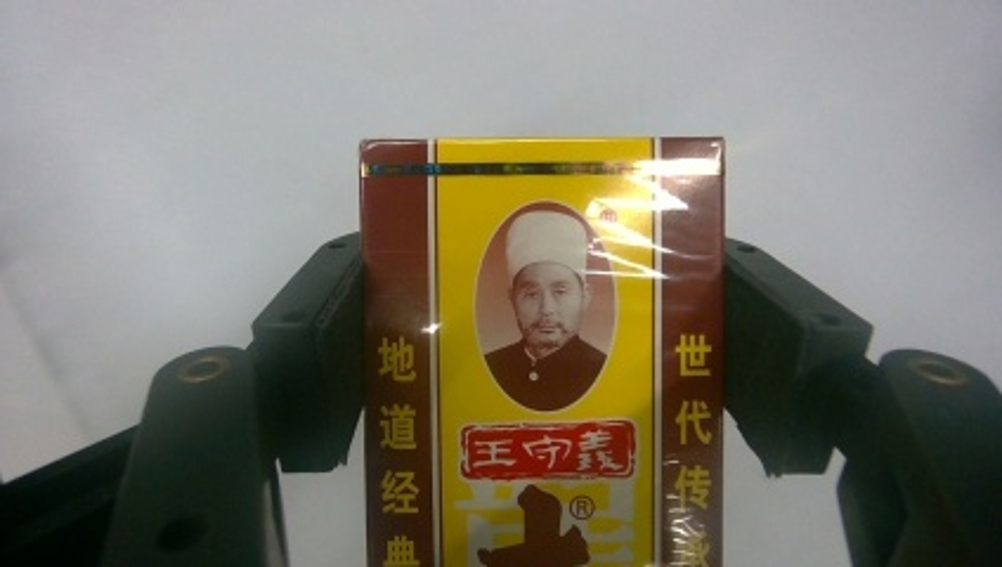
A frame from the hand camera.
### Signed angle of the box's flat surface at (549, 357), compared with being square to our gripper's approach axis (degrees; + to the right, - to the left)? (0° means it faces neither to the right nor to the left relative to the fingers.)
-1

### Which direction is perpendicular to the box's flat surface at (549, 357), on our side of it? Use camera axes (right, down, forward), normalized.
x=-0.01, y=0.00, z=-1.00

